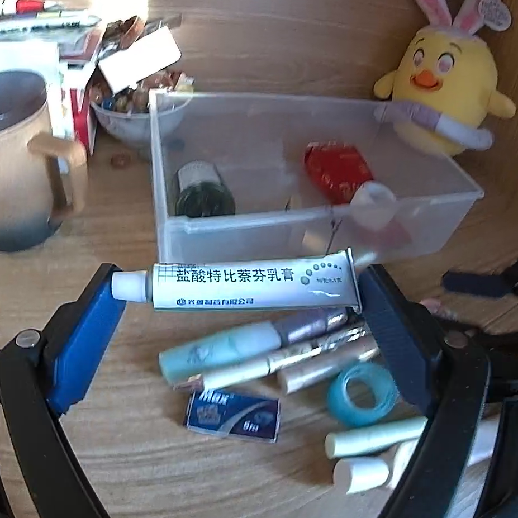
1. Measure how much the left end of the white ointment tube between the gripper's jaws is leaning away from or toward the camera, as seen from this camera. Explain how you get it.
Ends: left column 111, row 287; right column 358, row 277
Axis, right to left (right, down, forward): (-0.99, 0.04, -0.16)
Result: Toward by 6°.
